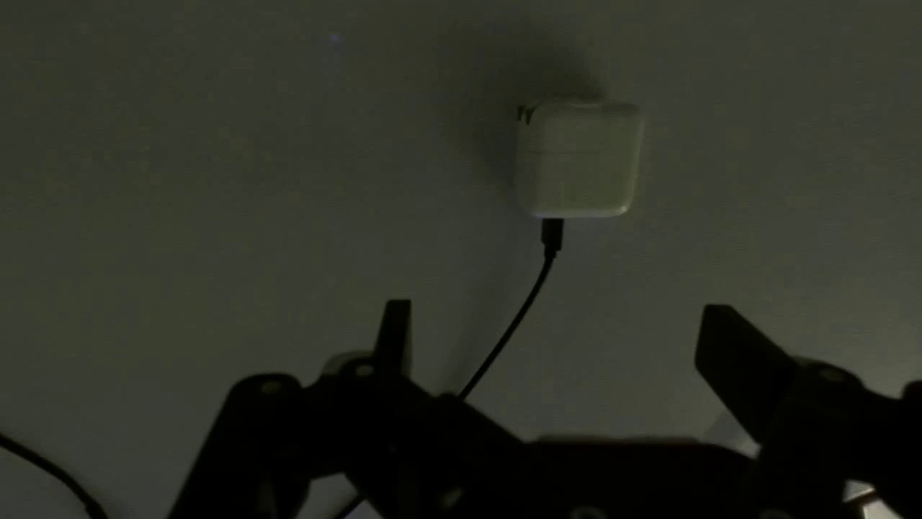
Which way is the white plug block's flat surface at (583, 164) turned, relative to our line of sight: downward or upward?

Downward

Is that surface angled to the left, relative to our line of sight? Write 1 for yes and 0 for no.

0

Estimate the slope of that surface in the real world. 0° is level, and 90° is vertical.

2 degrees

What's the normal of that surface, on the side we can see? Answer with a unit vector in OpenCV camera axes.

x=0.09, y=0.34, z=-0.94

